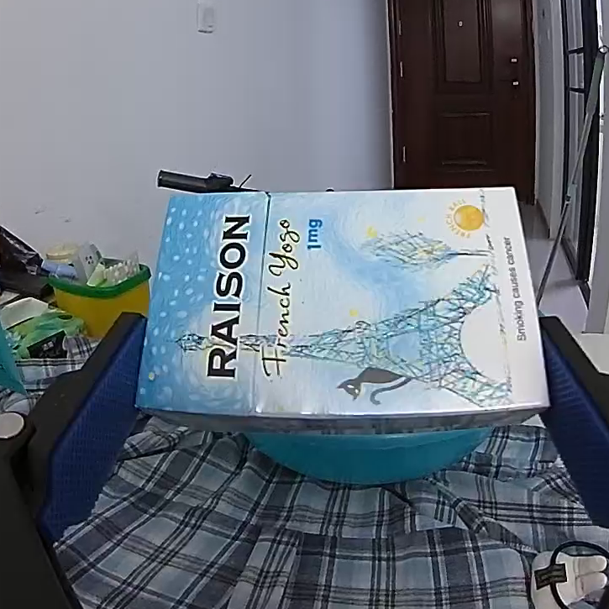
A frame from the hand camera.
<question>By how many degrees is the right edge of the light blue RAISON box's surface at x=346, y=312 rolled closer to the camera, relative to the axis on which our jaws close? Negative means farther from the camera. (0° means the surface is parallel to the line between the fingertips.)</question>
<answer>4</answer>
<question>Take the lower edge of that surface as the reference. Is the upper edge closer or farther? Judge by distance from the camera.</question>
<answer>farther</answer>
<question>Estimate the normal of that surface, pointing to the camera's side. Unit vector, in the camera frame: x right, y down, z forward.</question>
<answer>(-0.11, -0.38, -0.92)</answer>
